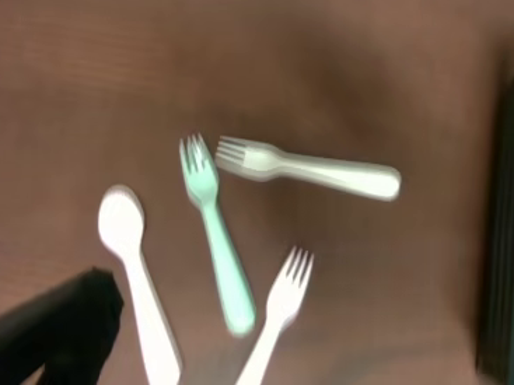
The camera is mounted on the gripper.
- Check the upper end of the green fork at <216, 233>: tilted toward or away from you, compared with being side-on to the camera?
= away
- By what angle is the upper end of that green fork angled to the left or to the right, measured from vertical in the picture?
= 16° left
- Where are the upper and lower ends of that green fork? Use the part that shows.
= <188, 137> and <246, 334>
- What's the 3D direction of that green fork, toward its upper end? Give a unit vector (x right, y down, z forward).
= x=-0.31, y=-0.92, z=0.25
